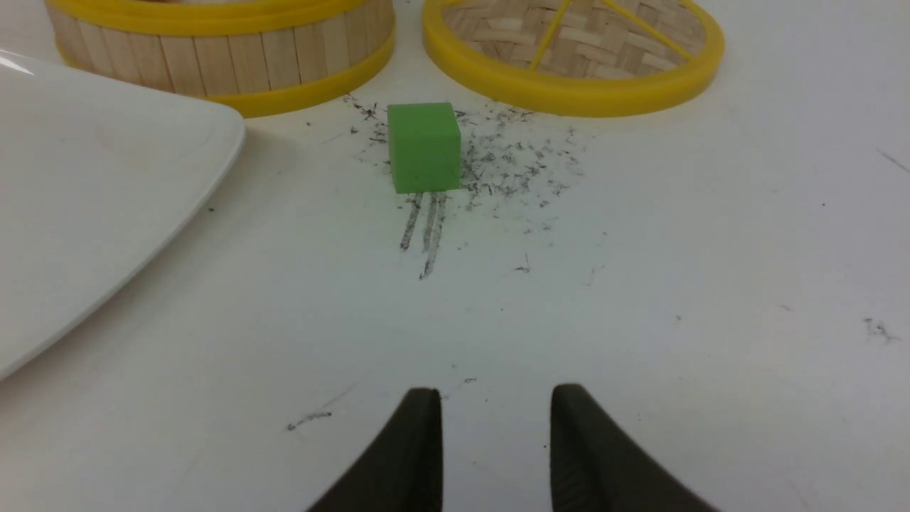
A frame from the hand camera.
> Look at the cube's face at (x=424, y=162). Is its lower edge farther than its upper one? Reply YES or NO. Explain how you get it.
Normal (right, down, forward): [0.12, 0.63, -0.77]
Result: YES
